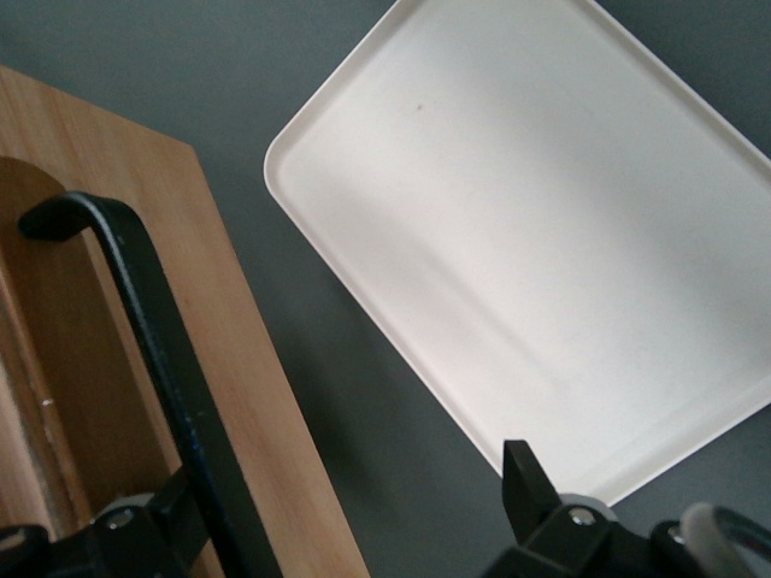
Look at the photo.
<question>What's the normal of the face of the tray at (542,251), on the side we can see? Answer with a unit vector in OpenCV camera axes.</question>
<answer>(-0.31, 0.05, -0.95)</answer>
